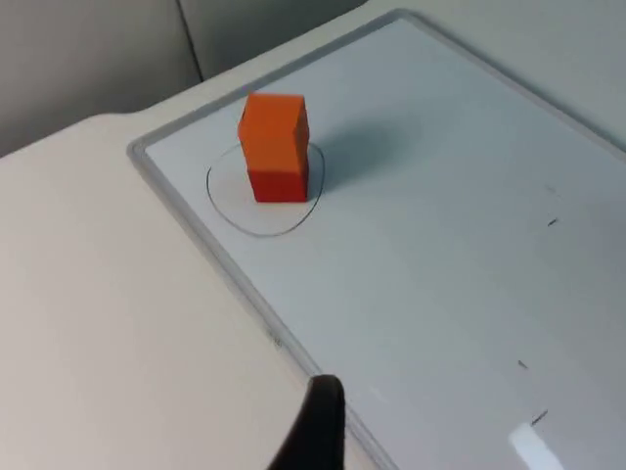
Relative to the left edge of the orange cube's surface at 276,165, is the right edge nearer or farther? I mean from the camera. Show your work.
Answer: Normal (right, down, forward): [-0.09, 0.84, -0.54]
Result: Nearer.
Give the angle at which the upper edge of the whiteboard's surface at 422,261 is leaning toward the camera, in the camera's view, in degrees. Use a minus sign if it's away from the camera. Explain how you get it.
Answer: Normal (right, down, forward): [-0.09, -0.61, -0.79]
Result: -35
